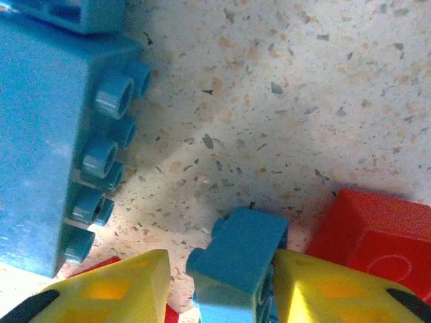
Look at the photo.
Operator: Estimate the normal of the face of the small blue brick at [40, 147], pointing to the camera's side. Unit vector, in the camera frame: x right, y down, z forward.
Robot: (-0.04, 0.45, -0.89)
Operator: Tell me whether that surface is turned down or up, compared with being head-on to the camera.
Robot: down
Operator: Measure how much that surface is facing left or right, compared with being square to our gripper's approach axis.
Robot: left by 2°
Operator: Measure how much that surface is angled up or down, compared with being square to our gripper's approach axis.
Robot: down by 1°
